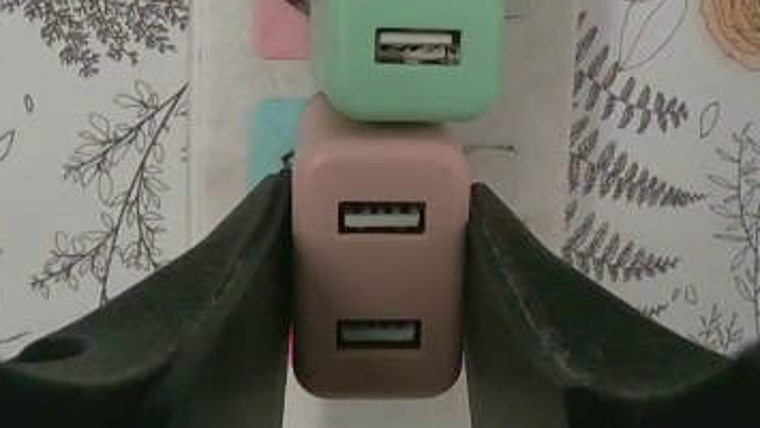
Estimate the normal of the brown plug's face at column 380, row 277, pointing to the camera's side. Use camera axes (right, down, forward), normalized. [0.10, 0.30, -0.95]
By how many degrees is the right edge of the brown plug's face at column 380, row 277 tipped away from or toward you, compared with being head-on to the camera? 6° away
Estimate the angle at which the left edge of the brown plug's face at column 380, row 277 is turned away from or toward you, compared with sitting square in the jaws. 6° toward
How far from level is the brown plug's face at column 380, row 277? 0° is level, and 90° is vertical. 5°
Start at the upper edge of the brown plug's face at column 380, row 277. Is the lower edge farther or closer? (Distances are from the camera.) Farther
